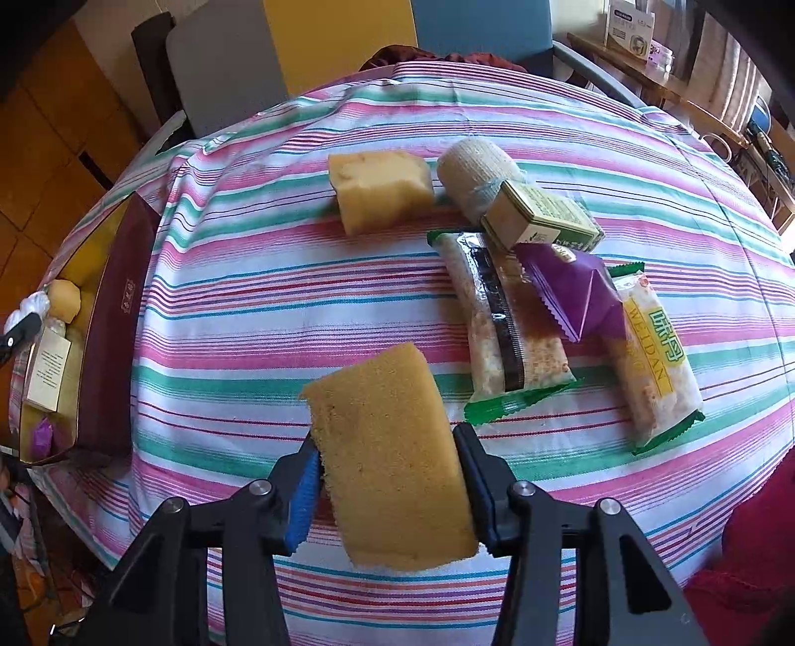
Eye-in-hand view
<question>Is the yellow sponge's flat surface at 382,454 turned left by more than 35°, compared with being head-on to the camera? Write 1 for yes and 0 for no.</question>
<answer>0</answer>
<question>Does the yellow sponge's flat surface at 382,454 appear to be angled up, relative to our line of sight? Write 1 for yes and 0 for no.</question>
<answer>1</answer>
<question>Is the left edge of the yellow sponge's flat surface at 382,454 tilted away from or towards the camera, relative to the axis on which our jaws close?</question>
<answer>away from the camera</answer>
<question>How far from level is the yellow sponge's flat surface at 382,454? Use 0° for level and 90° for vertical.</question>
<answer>14°</answer>
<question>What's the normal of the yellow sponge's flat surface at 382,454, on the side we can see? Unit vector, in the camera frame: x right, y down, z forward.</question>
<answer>(-0.26, -0.58, -0.77)</answer>
